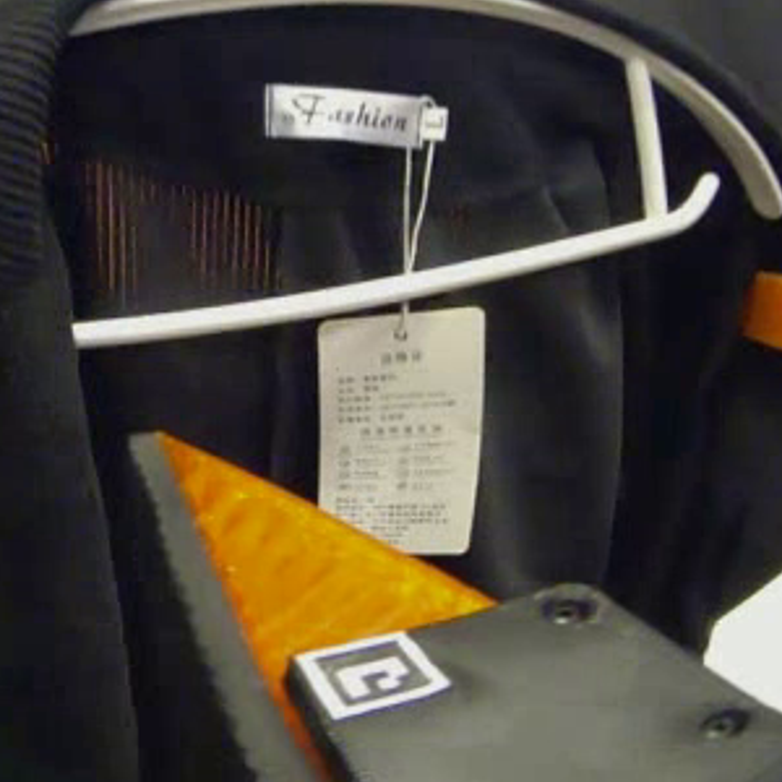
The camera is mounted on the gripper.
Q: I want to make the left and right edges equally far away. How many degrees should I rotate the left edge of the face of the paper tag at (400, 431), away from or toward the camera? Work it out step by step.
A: Normal (right, down, forward): (0.18, 0.24, -0.95)
Result: Turn it 11° away from the camera.
